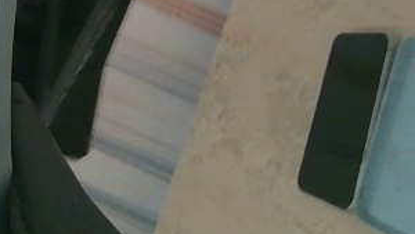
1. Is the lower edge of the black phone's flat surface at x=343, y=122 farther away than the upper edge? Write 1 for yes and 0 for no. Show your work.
Normal (right, down, forward): (-0.85, -0.31, -0.43)
Result: 0
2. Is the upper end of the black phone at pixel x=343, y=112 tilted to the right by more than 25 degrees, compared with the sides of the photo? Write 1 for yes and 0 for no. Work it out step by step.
Ends: upper x=363, y=28; lower x=323, y=200
Result: 0
